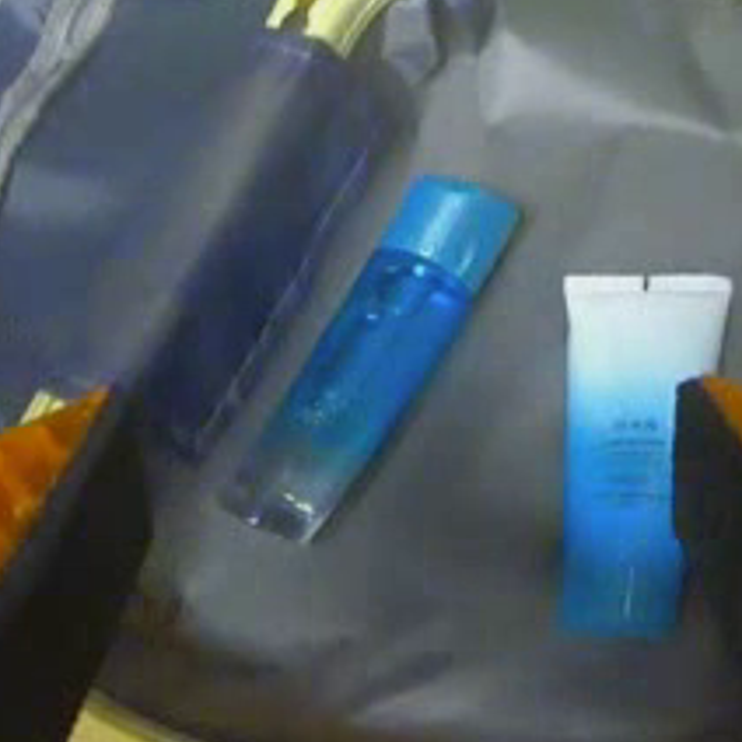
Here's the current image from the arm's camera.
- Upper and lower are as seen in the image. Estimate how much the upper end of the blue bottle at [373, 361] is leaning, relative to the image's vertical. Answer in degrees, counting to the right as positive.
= 31
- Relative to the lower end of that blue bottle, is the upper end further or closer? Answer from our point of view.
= further
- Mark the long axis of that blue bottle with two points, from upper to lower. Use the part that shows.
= [476, 186] and [265, 532]
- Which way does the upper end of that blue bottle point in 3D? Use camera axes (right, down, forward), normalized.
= (0.46, -0.88, 0.13)
